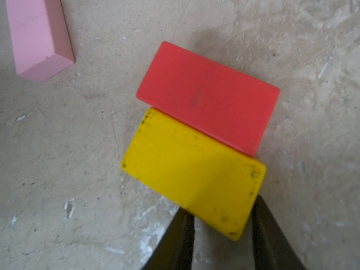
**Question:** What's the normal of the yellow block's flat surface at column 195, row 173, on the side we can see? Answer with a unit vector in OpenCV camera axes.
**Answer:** [-0.38, -0.02, -0.93]

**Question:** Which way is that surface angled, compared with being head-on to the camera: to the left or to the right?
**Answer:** to the left

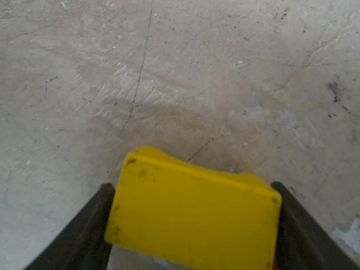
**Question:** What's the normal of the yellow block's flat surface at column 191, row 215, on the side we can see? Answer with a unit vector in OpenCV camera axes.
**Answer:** [-0.07, 0.07, -1.00]

